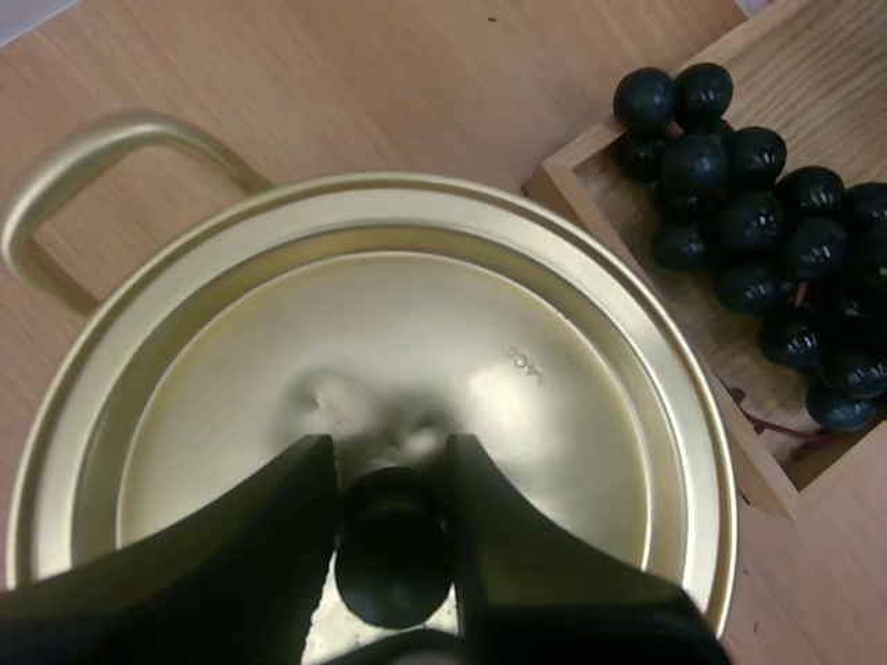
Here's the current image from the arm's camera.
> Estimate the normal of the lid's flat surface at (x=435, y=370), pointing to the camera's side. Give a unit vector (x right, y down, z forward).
x=0.07, y=0.01, z=-1.00
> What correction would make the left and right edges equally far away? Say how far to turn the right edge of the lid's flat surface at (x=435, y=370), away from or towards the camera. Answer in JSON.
{"turn": "towards", "degrees": 3}
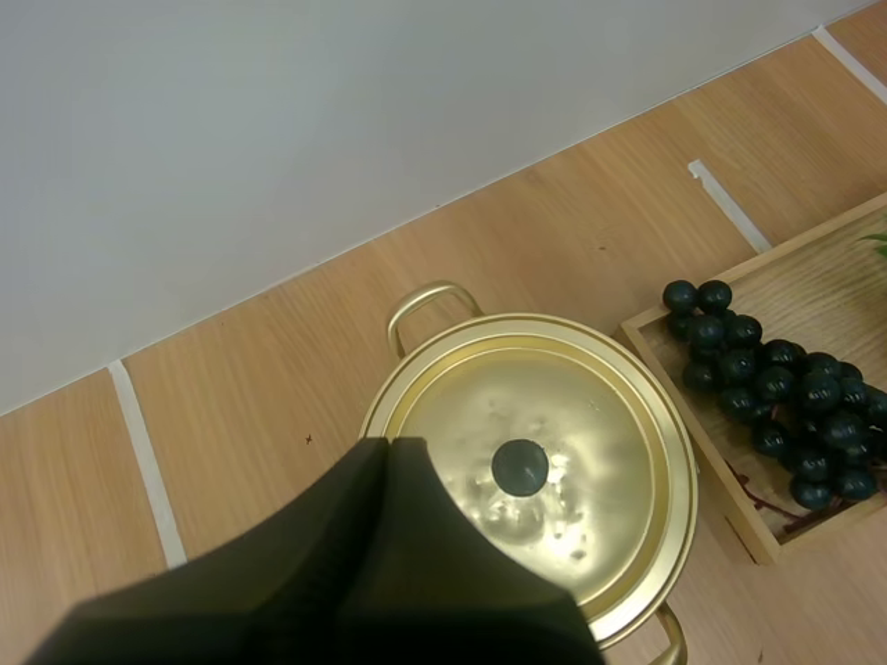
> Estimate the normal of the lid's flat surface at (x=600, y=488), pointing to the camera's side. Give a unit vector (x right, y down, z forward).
x=-0.07, y=-0.34, z=-0.94
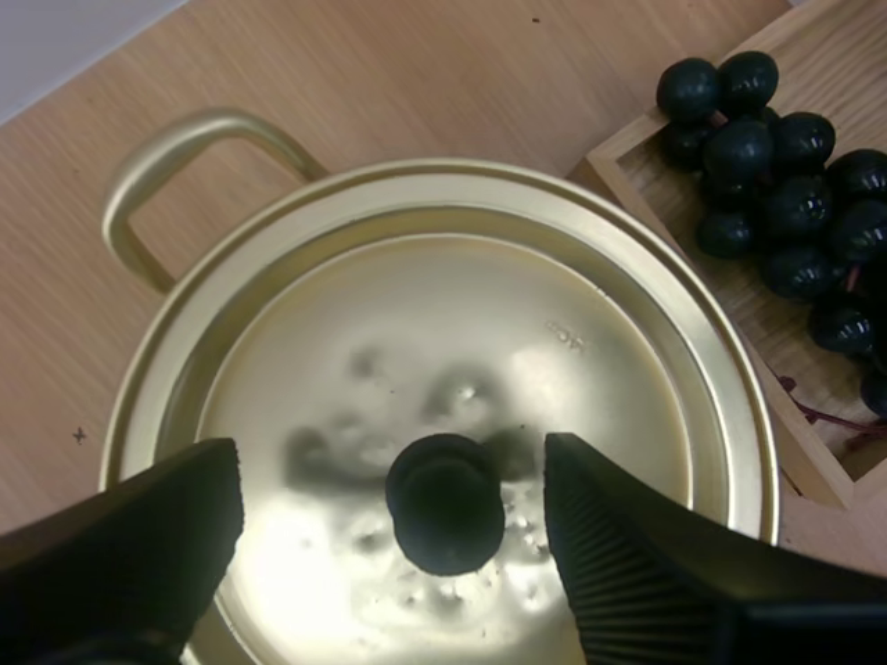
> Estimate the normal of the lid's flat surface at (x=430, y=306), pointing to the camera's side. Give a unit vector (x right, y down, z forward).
x=0.02, y=-0.09, z=-1.00
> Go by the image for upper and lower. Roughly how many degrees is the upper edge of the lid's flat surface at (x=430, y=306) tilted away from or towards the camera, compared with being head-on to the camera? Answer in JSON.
{"direction": "away", "degrees": 8}
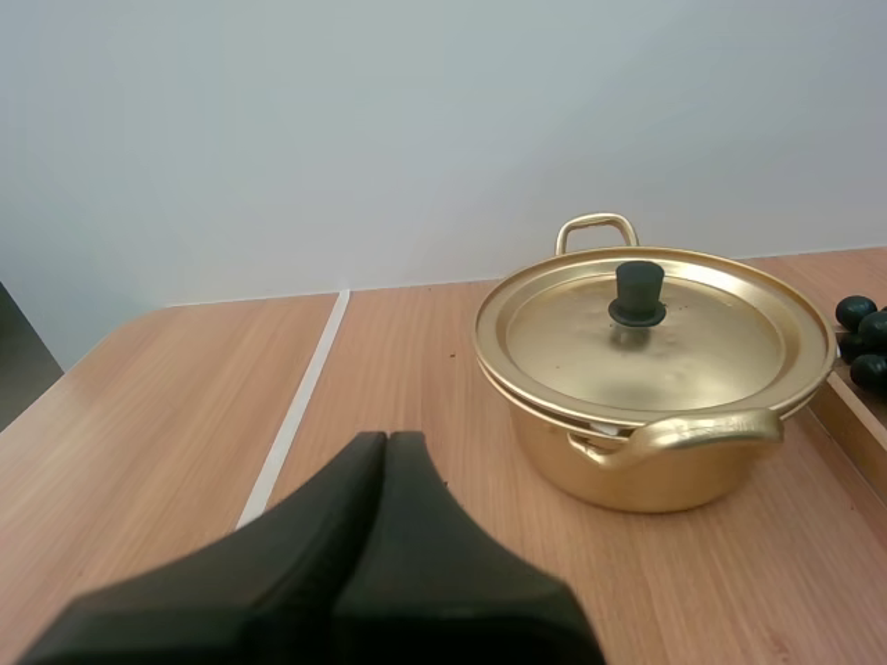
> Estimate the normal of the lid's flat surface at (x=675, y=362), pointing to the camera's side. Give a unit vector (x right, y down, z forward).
x=-0.12, y=-0.84, z=-0.53
